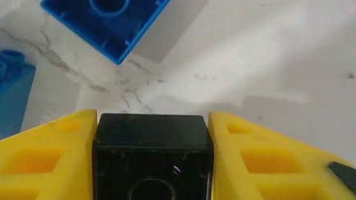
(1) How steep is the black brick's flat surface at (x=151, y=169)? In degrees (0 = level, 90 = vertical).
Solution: 3 degrees
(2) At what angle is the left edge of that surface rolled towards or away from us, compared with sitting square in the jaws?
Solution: towards by 4 degrees
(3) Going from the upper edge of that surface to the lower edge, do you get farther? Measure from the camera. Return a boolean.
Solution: true
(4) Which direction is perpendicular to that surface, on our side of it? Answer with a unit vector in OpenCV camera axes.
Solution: (0.14, 0.35, -0.93)
